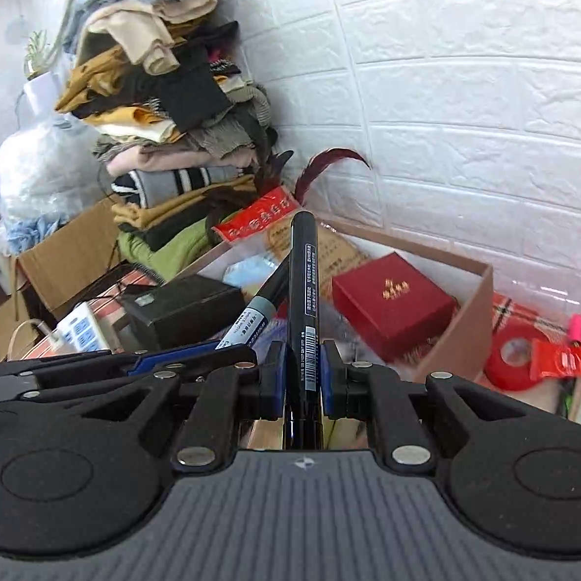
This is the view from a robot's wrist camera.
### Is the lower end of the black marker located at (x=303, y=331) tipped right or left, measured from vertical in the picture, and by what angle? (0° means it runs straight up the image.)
1° right

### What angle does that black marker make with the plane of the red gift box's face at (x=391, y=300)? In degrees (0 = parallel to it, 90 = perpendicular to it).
6°

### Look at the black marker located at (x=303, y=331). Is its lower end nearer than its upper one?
yes

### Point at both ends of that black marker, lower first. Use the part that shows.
(x=305, y=449) and (x=302, y=211)

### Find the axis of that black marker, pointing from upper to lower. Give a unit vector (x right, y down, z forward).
(-0.02, 0.78, -0.63)

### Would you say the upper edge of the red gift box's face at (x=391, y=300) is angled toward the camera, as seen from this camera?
no

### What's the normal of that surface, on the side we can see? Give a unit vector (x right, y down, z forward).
(-0.14, -0.70, -0.70)

